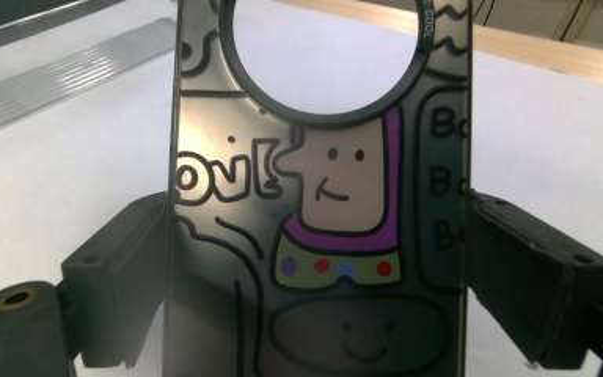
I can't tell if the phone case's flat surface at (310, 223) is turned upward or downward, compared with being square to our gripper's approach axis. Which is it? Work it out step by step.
Normal (right, down, forward): (0.03, -0.01, -1.00)
Fingers: (-0.06, -0.31, 0.95)
Result: upward

